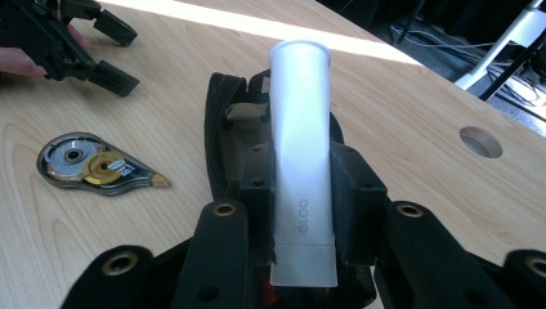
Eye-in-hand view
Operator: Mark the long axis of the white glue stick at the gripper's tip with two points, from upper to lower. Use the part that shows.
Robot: (301, 40) and (304, 286)
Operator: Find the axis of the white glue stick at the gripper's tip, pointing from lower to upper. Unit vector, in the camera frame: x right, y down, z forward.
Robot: [0.02, -0.96, 0.29]
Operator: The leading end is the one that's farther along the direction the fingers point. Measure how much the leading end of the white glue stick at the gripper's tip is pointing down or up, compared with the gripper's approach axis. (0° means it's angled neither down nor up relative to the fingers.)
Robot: up by 56°
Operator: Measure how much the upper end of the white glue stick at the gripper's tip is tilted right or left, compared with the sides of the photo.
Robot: left by 1°
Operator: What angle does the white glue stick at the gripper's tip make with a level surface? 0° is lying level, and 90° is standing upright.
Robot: 21°
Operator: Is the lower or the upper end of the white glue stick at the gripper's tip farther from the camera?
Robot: the upper end
